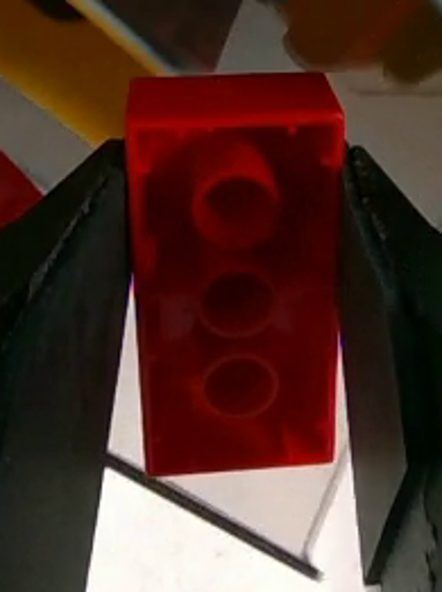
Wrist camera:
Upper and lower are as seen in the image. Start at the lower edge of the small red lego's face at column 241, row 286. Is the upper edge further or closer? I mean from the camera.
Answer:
Closer.
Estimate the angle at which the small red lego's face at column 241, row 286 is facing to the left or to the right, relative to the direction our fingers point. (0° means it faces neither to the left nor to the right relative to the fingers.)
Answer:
To the right by 7°.
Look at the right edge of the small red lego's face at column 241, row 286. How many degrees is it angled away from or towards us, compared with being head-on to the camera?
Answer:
Away from us by 4°.
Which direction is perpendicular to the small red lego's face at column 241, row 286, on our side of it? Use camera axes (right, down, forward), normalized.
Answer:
(0.04, 0.53, -0.85)
